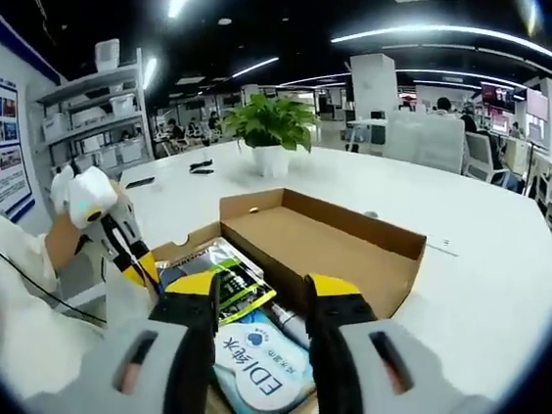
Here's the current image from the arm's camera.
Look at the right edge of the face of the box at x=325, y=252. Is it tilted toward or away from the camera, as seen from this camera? away
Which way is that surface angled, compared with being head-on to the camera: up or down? up
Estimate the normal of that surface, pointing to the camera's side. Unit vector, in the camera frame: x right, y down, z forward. (0.11, -0.94, -0.33)
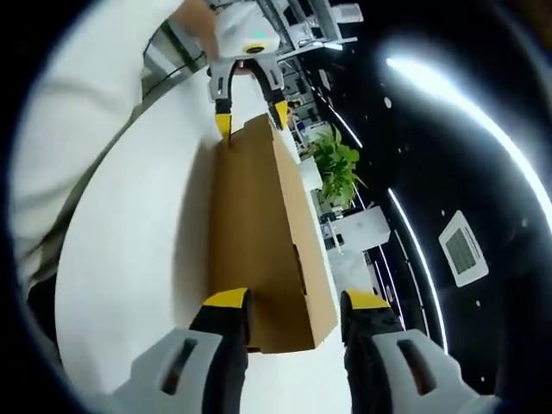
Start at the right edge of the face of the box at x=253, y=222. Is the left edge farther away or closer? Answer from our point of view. farther away
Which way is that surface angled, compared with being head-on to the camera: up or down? up
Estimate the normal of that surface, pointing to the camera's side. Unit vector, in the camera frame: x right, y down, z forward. (-0.48, -0.44, -0.76)
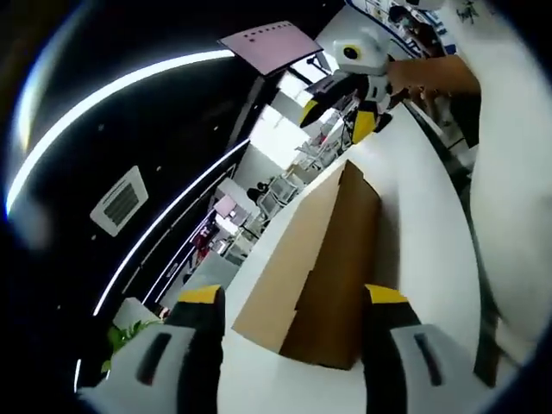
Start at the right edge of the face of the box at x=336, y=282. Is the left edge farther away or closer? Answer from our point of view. closer
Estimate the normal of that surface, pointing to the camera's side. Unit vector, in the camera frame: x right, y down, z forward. (0.48, -0.45, -0.75)
